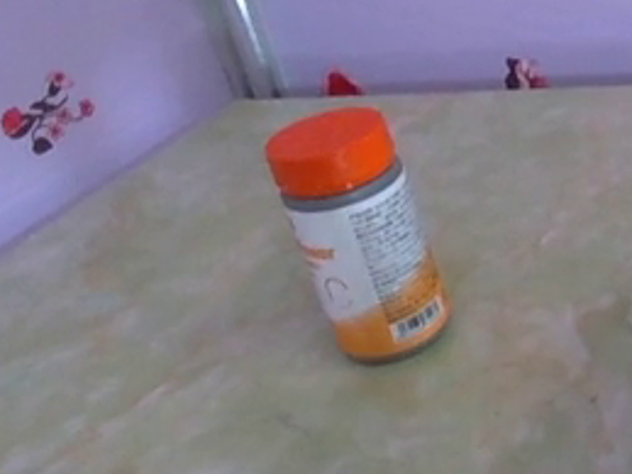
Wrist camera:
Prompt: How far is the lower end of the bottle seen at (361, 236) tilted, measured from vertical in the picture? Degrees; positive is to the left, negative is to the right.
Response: -19

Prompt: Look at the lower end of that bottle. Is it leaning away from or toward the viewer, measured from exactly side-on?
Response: away

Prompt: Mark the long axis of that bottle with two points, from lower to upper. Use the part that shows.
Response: (403, 356) and (319, 113)

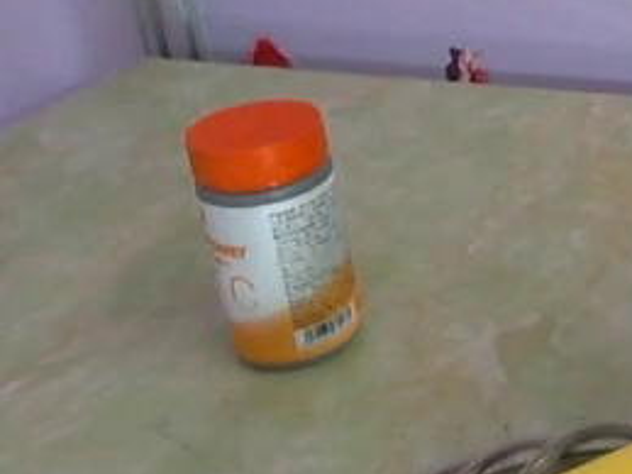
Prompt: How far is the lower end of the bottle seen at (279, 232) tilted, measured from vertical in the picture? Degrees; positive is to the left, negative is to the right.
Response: -11

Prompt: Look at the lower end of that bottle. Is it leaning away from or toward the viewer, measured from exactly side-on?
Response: away

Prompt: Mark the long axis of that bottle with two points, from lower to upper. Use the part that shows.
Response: (305, 363) and (254, 102)

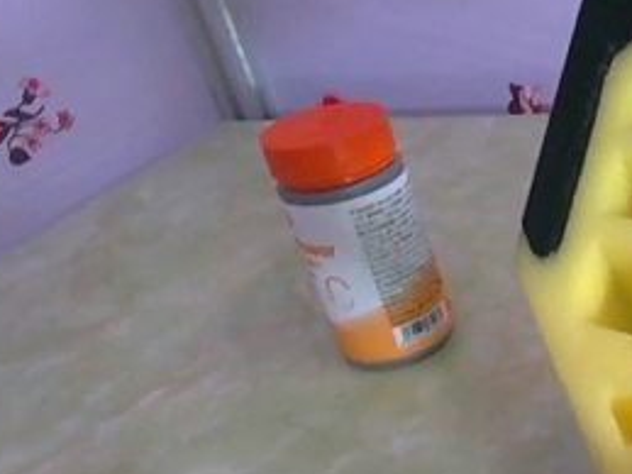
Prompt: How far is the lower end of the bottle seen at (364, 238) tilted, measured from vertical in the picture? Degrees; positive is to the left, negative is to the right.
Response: -21

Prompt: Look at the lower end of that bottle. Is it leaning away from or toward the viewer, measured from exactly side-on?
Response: away

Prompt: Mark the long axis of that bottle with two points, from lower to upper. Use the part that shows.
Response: (411, 361) and (315, 107)

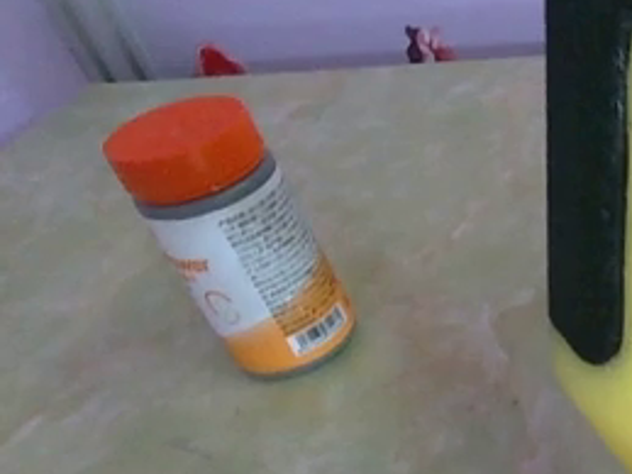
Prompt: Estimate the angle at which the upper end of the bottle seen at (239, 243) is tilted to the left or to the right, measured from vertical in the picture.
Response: left by 29°

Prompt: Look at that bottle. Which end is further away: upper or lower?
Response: lower

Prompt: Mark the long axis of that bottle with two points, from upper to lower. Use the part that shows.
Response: (162, 106) and (309, 368)

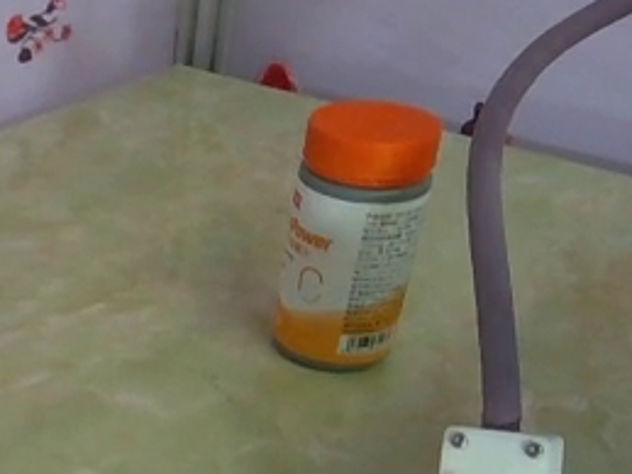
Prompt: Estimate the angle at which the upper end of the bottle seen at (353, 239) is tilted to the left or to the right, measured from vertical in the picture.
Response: right by 13°

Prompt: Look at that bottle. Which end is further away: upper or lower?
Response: lower

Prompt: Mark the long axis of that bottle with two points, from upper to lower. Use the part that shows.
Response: (385, 102) and (323, 369)

